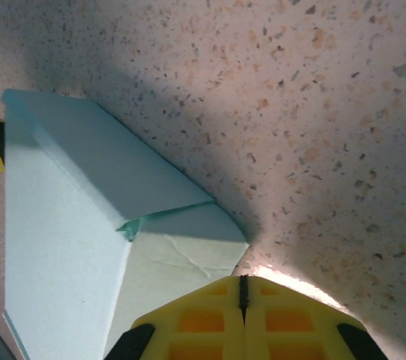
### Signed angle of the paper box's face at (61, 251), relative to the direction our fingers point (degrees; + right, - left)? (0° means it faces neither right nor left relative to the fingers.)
-37

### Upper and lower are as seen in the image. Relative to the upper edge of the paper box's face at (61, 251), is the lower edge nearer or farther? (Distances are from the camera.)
Farther

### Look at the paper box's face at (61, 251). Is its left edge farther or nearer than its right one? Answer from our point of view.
Farther

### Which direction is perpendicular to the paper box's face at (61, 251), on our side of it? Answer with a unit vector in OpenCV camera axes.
x=-0.69, y=0.15, z=-0.71

